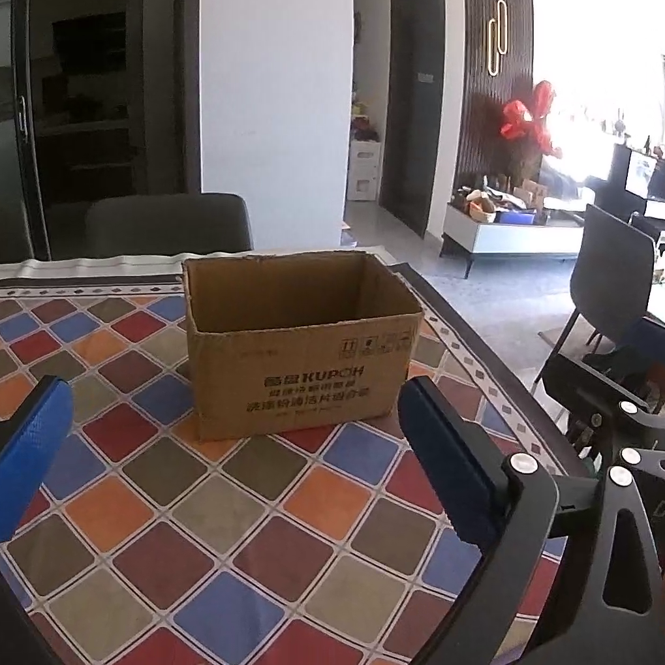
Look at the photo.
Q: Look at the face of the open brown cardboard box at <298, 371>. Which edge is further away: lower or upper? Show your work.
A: Normal (right, down, forward): x=0.33, y=0.60, z=-0.73
Result: lower
